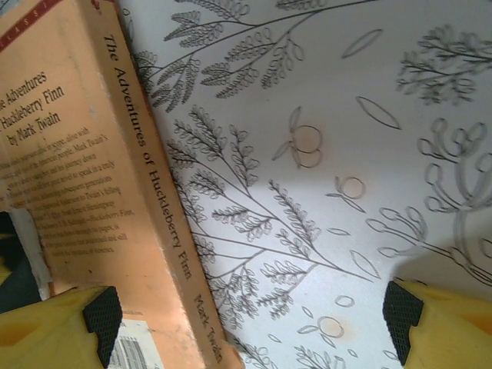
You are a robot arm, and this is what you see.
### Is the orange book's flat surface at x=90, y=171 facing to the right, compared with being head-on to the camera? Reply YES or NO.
NO

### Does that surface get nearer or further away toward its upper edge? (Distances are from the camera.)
nearer

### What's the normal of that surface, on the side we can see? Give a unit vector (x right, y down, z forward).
[-0.43, 0.27, -0.86]

